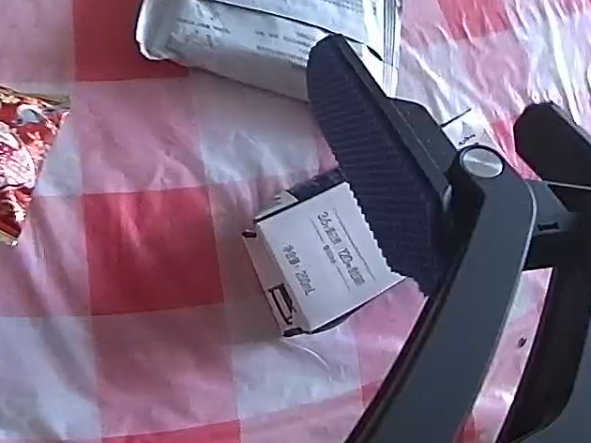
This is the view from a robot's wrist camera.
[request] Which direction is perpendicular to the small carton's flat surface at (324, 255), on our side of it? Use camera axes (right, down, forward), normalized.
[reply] x=0.29, y=-0.30, z=-0.91
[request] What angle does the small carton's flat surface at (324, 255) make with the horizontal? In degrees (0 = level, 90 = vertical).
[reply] 6°
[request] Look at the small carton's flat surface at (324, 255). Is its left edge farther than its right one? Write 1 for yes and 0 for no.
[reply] 0
